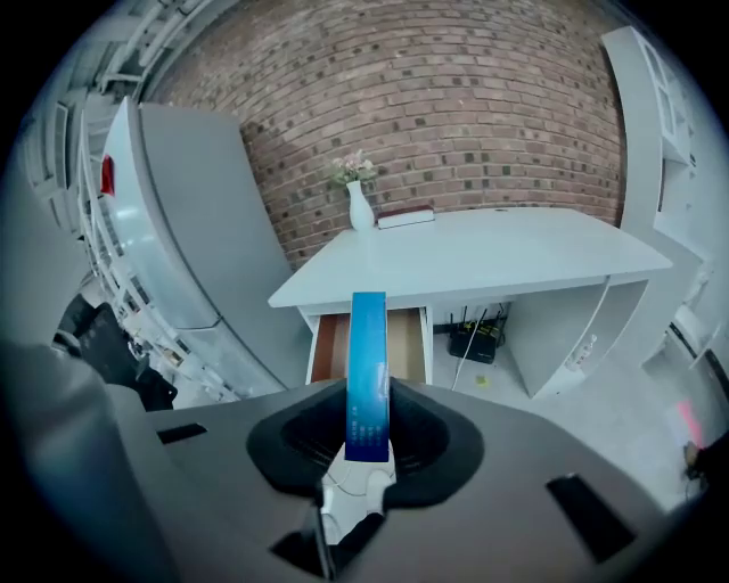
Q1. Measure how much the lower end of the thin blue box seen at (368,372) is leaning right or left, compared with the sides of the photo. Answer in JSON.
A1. {"direction": "left", "degrees": 1}

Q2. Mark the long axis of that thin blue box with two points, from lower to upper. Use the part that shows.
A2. (367,461) and (369,293)

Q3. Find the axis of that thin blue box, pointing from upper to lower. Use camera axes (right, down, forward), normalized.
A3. (-0.02, 0.93, -0.38)

